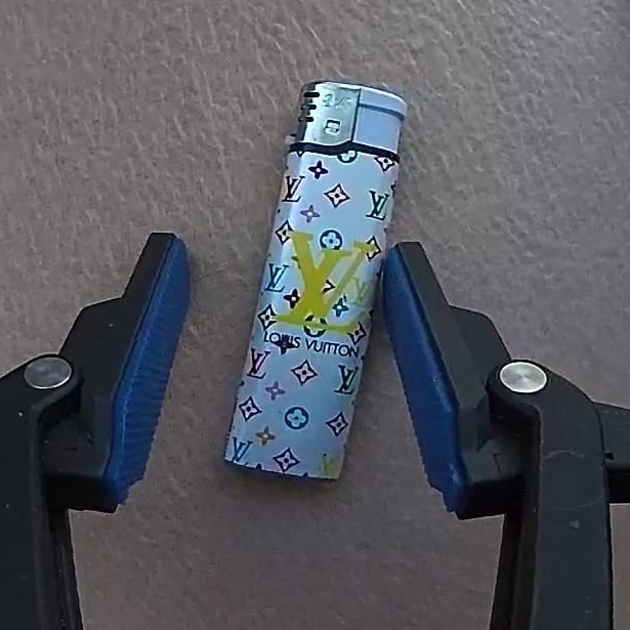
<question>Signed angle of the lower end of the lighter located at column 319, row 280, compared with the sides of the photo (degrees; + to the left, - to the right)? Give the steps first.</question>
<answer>Ends: lower column 277, row 473; upper column 356, row 85
Result: 12</answer>
